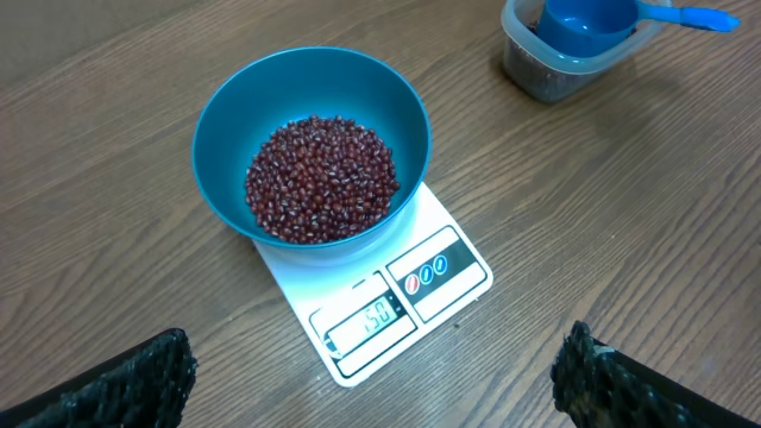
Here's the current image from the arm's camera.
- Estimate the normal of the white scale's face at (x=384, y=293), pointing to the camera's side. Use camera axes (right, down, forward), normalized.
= (0.06, -0.32, -0.94)
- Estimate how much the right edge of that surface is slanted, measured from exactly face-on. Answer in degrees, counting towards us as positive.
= -4
